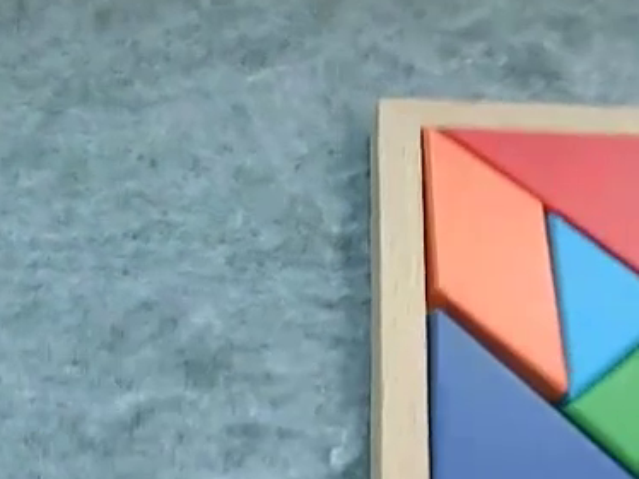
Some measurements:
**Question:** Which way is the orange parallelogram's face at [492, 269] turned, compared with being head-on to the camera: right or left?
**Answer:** right

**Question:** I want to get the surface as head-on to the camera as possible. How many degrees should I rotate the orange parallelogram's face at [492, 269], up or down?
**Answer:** turn it 34° down

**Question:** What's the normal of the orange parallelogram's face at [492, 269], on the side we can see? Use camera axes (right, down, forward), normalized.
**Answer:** (0.15, -0.58, -0.80)

